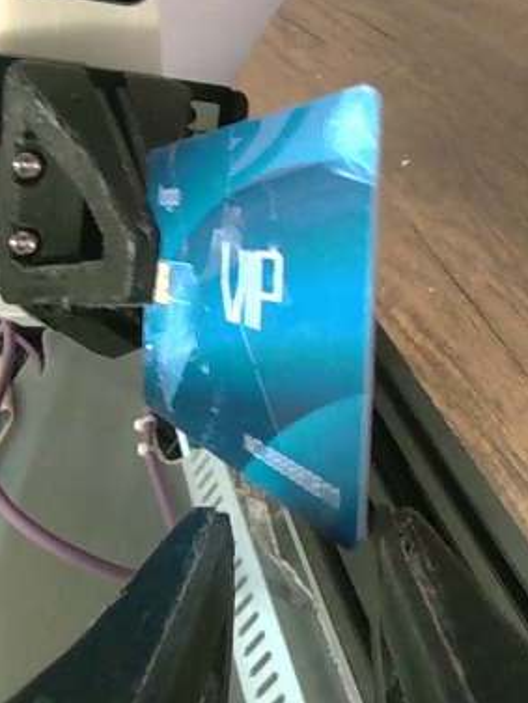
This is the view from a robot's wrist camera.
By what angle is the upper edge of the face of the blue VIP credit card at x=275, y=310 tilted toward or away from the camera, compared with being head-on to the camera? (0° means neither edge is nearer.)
4° toward the camera.
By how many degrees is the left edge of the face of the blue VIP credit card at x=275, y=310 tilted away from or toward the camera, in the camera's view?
63° away from the camera.
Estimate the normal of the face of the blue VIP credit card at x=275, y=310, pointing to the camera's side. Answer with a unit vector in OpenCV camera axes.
[-0.90, 0.06, -0.44]
